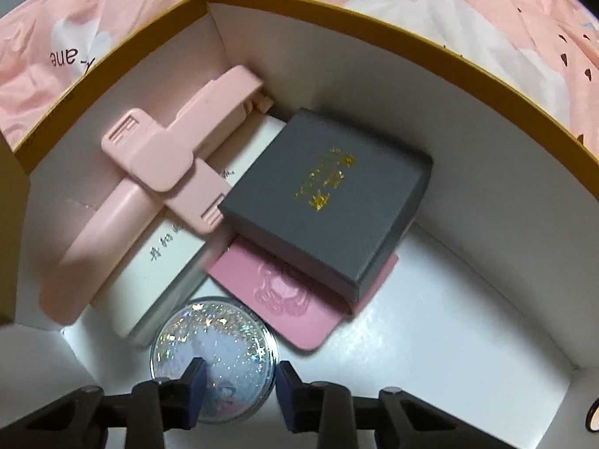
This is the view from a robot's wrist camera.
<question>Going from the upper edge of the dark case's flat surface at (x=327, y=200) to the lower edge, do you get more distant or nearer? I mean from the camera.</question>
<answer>Nearer.</answer>
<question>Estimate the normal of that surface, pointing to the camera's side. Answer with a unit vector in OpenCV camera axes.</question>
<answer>[-0.15, -0.46, -0.88]</answer>
